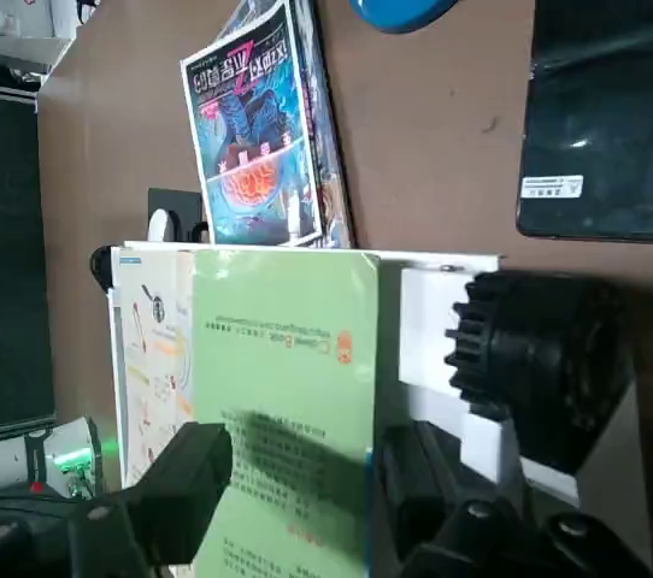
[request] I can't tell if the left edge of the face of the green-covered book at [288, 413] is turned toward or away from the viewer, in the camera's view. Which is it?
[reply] Away.
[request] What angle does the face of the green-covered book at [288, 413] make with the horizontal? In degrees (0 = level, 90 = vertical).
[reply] 15°.
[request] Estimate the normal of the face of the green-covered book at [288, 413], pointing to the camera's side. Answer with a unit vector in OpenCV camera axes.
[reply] [-0.60, 0.04, -0.80]
